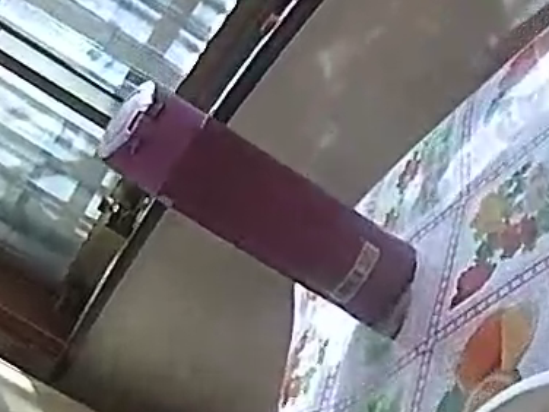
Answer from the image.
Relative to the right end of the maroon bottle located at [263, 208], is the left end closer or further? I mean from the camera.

closer

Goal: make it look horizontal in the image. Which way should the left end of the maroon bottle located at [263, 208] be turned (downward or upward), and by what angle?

turn it 32 degrees downward

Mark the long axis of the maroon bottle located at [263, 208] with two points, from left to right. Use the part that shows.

[114, 115] and [414, 300]

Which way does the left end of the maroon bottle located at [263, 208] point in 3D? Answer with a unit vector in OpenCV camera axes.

(-0.84, -0.52, -0.16)

